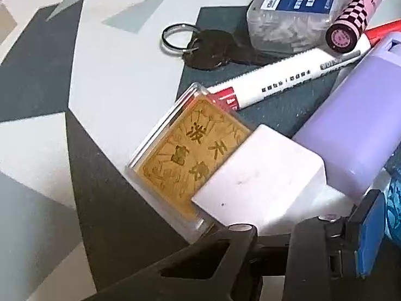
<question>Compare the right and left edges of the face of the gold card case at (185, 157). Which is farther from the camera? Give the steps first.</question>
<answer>Normal (right, down, forward): [-0.25, -0.36, -0.90]
Result: Left.</answer>
